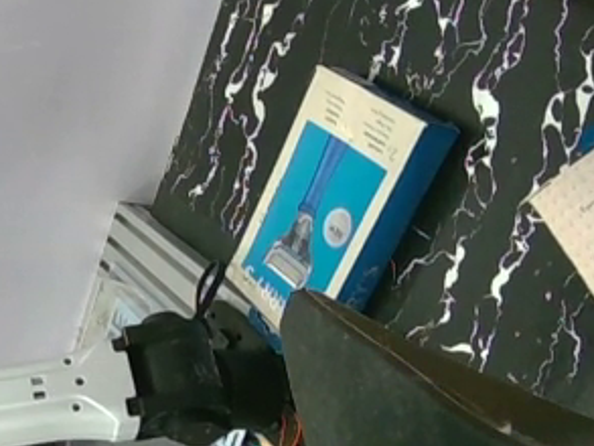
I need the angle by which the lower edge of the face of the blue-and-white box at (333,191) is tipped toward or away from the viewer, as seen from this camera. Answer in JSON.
{"direction": "toward", "degrees": 9}
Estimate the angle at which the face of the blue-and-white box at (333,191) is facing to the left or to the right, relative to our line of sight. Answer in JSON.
{"direction": "left", "degrees": 45}
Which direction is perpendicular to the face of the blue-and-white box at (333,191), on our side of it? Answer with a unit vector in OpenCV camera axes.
(-0.73, -0.09, -0.68)
